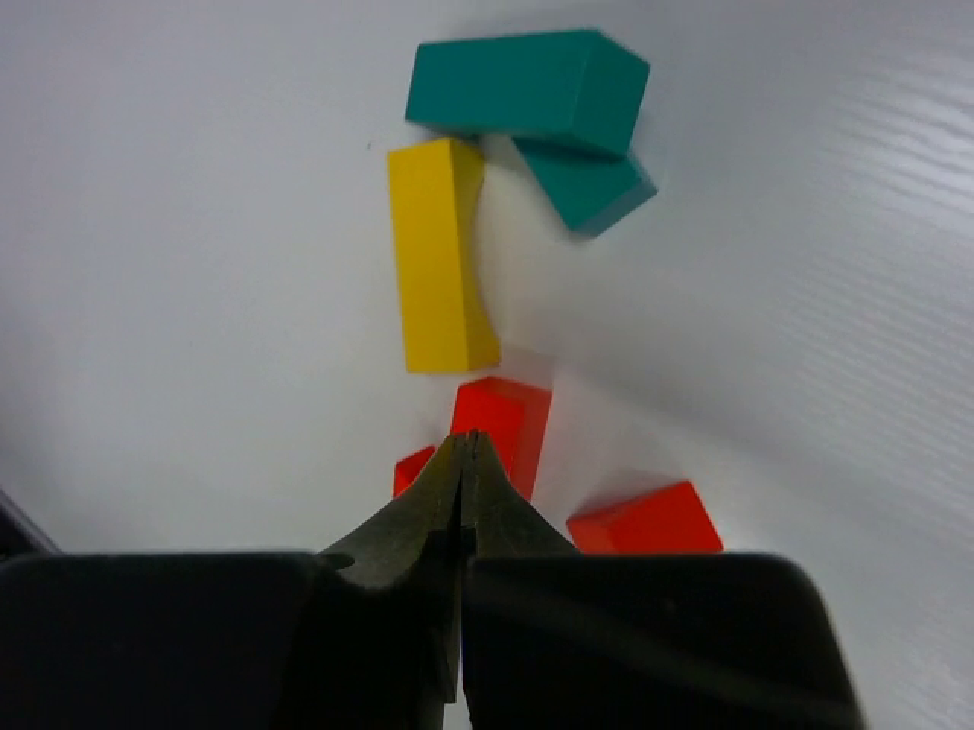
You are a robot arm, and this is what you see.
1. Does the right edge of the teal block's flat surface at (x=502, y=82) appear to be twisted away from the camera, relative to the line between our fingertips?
no
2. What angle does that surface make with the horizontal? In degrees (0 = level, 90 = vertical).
19°
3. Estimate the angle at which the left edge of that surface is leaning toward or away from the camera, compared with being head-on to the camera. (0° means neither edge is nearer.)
away from the camera by 47°
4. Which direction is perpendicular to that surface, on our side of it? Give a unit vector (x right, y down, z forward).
x=-0.71, y=0.01, z=-0.70
